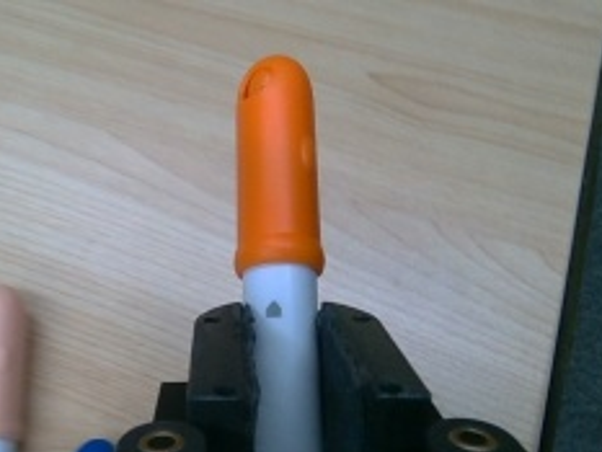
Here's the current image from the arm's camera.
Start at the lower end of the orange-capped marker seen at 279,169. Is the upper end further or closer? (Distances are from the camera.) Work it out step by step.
Ends: upper 277,55; lower 280,274
Axis, lower to upper (right, down, forward): [-0.03, -0.93, 0.37]
Result: Further
